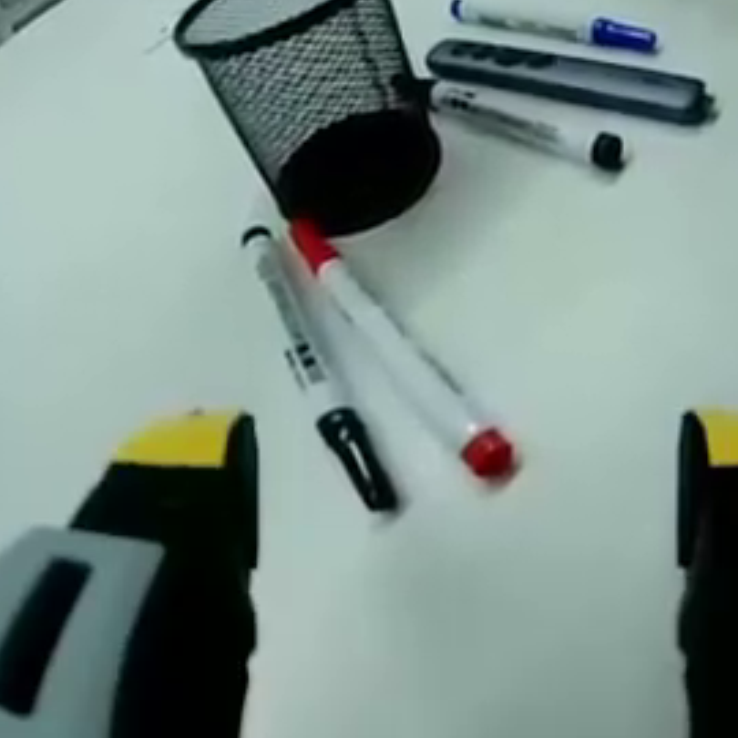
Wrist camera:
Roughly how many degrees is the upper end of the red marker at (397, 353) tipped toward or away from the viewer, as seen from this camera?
38 degrees away.

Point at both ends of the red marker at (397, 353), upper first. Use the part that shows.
(293, 223) and (510, 476)

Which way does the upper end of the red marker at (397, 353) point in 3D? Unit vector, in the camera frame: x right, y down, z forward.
(-0.49, -0.65, 0.58)

